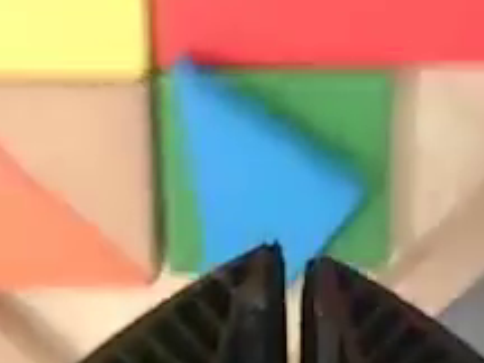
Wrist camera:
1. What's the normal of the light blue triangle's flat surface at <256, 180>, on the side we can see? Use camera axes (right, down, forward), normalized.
x=-0.13, y=0.40, z=-0.91
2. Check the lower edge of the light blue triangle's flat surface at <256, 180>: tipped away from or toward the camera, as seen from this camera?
Away
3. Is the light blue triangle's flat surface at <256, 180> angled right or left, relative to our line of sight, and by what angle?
7° left
